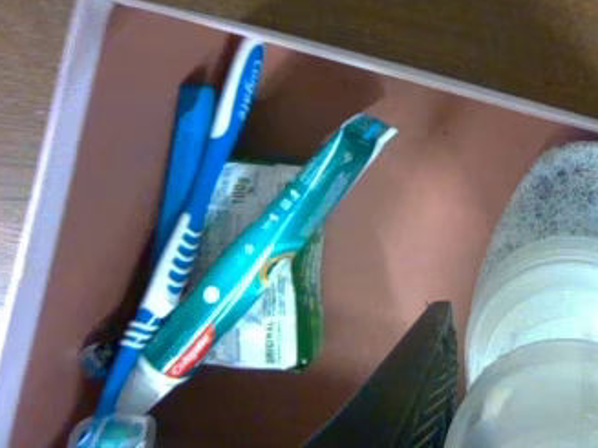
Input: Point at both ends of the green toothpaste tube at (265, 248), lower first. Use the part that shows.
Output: (121, 413) and (379, 118)
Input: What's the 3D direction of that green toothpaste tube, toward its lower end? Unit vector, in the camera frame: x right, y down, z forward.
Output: x=-0.61, y=0.74, z=0.29
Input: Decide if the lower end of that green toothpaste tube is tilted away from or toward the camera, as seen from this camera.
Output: away from the camera
